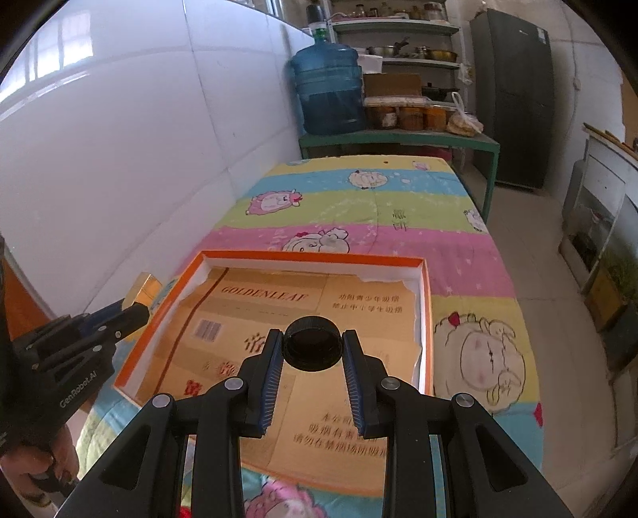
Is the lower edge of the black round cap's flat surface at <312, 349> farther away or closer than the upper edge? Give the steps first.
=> Normal (right, down, forward): [0.01, 0.36, -0.93]
Result: Farther away.
